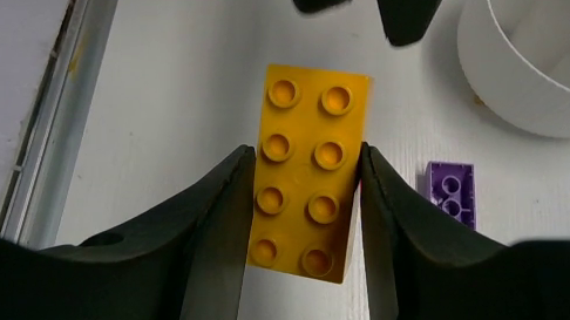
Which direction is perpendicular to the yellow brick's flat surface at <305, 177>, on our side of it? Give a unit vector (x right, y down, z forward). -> (-0.19, 0.10, -0.98)
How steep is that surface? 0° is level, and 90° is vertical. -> 22°
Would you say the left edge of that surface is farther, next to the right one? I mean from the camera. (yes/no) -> yes
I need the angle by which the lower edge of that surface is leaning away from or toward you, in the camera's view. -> 8° away
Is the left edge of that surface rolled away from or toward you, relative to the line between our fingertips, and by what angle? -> 6° away
